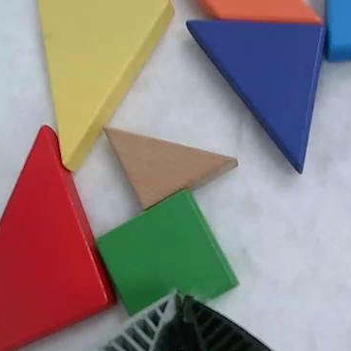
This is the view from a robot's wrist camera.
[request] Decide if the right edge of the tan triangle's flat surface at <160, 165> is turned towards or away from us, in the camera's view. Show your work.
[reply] Normal (right, down, forward): [-0.18, -0.37, -0.91]
Result: Towards.
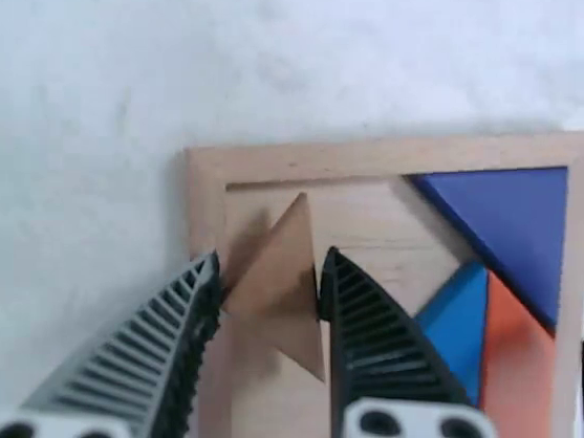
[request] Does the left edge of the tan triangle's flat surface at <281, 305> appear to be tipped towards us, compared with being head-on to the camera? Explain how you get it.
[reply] Normal (right, down, forward): [0.25, 0.17, -0.95]
Result: Yes.
